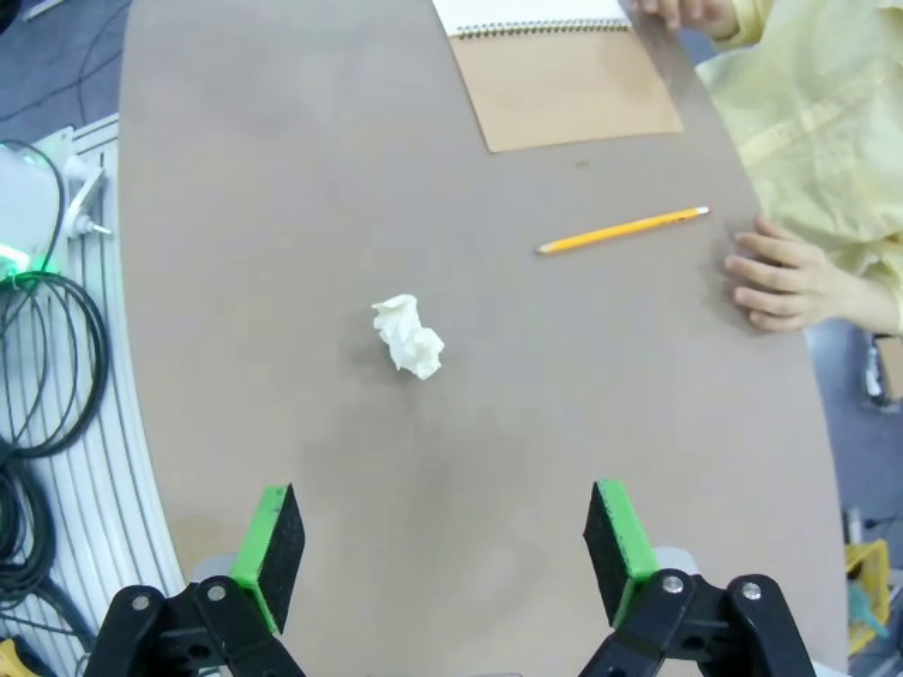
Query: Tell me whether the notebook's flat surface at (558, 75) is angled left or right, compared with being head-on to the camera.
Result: Right.
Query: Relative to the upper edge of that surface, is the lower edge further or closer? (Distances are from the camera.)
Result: Closer.
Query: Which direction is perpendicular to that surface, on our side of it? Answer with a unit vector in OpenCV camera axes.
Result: (0.11, -0.16, -0.98)
